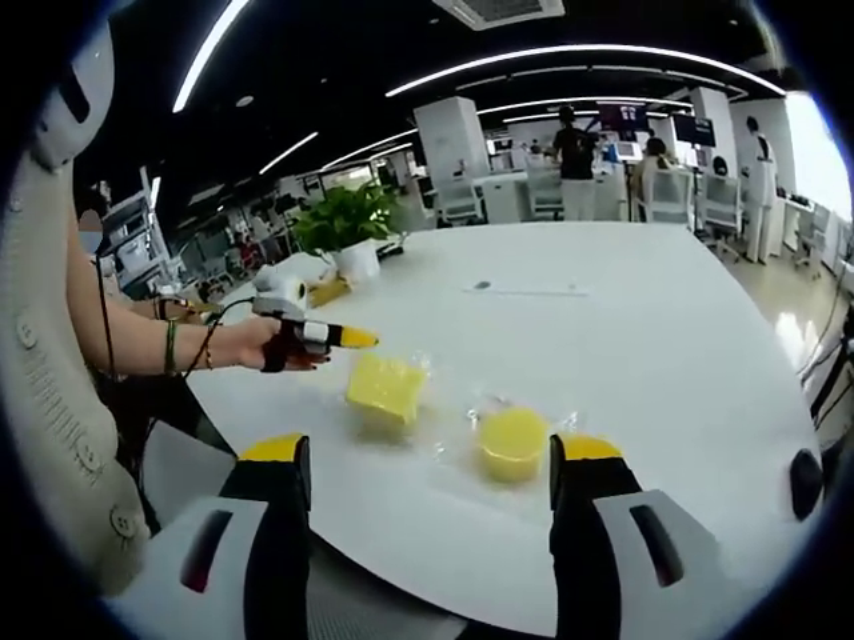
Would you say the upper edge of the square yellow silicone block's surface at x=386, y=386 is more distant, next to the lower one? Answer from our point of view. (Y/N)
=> Y
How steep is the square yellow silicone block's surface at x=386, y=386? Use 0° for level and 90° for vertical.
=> 30 deg
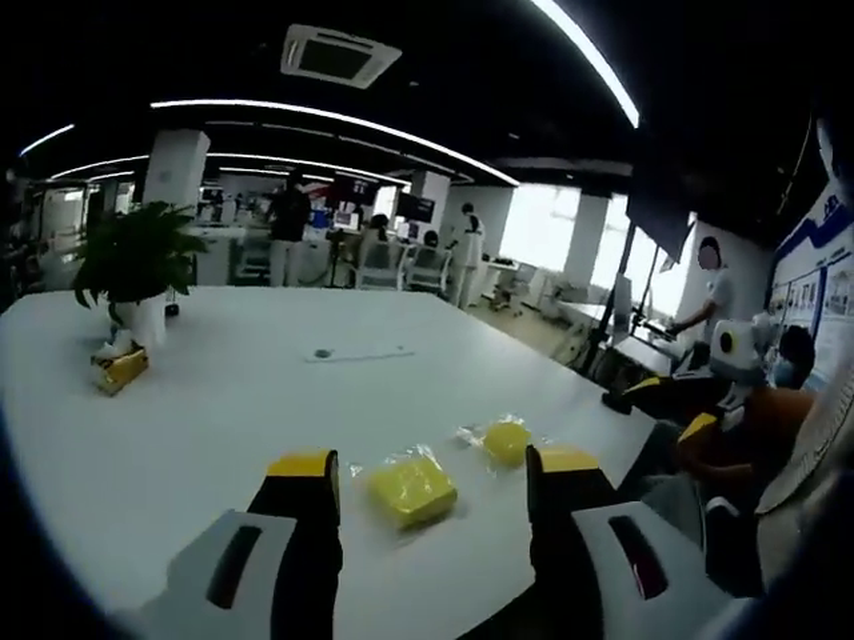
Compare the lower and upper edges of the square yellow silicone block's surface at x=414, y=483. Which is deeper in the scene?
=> the upper edge
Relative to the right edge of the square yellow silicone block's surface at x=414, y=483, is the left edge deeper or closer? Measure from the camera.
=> closer
